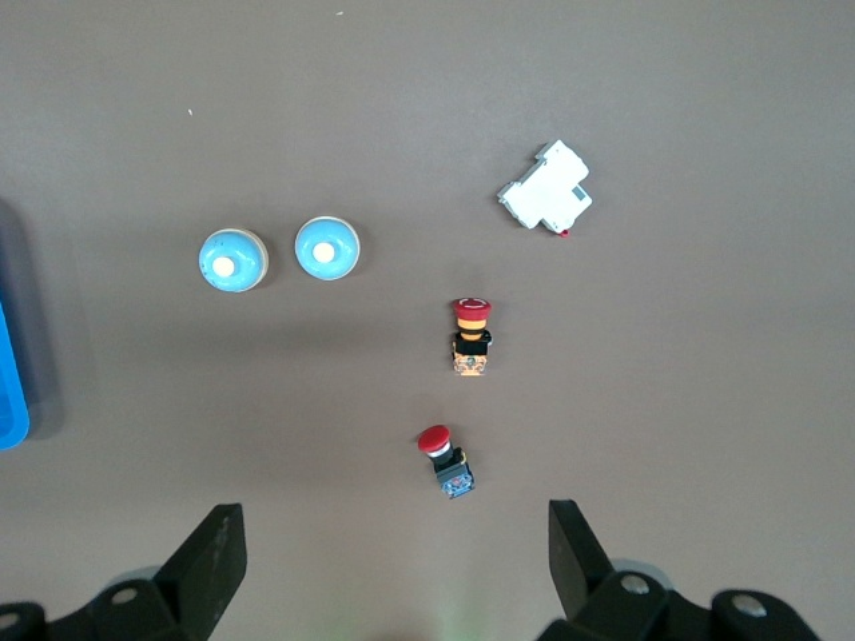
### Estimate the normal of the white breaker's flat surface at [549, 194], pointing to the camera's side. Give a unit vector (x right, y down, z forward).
[0.03, 0.27, -0.96]

